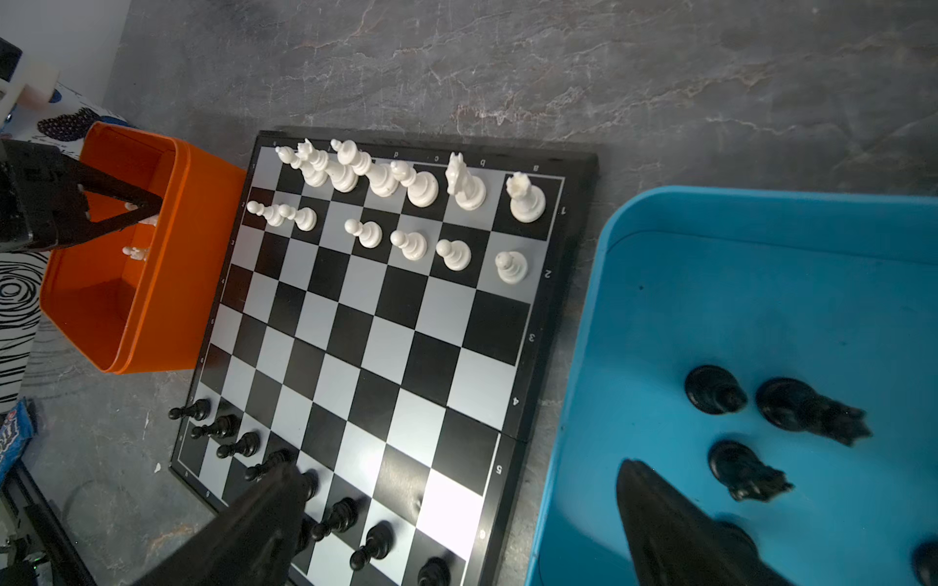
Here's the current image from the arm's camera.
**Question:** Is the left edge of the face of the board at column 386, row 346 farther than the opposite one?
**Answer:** yep

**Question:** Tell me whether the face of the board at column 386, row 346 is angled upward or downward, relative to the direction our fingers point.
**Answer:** upward

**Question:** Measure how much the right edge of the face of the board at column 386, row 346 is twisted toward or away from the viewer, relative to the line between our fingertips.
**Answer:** 24 deg toward the viewer

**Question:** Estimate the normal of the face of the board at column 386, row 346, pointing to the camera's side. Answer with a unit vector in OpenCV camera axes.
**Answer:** [-0.38, -0.12, -0.92]

